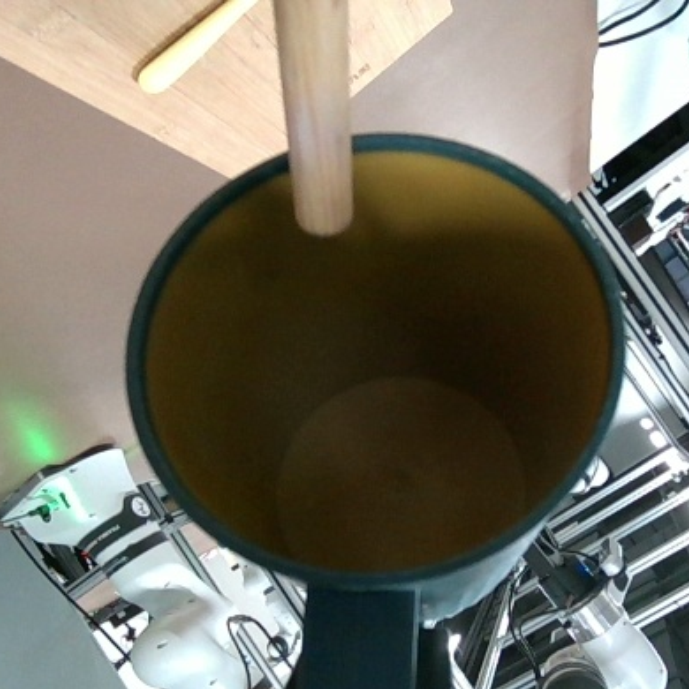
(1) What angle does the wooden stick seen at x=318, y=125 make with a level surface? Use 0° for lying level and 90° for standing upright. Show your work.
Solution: Ends: upper x=306, y=0; lower x=327, y=235
Axis, lower to upper (right, down, forward): x=-0.03, y=-0.48, z=-0.88
Up: x=0.55, y=0.81, z=-0.20
Result: 13 degrees
